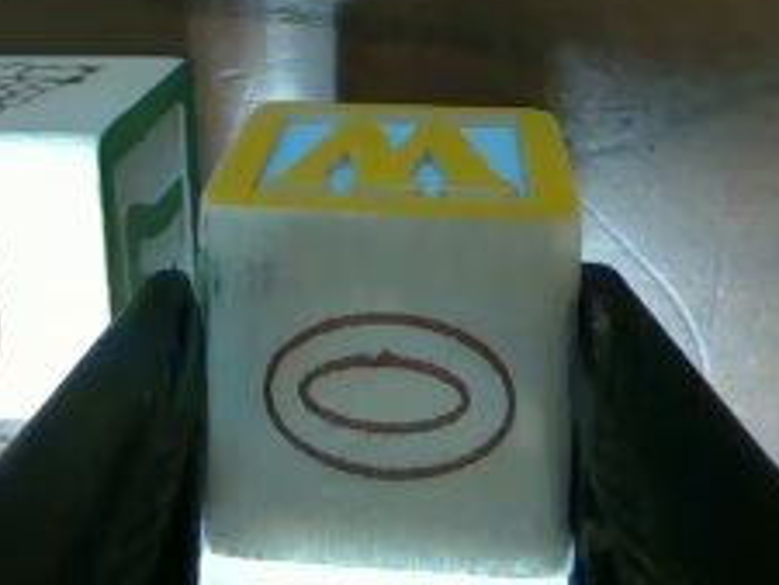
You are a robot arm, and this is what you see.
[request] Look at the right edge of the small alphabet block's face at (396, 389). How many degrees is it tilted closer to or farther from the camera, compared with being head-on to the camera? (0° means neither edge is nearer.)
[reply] Closer by 1°
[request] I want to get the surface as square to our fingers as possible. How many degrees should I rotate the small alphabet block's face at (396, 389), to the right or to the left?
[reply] Turn it right by 2°
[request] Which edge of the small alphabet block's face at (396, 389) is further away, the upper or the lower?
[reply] Lower
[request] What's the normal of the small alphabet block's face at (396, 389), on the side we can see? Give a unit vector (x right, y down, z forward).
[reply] x=-0.03, y=0.30, z=-0.95
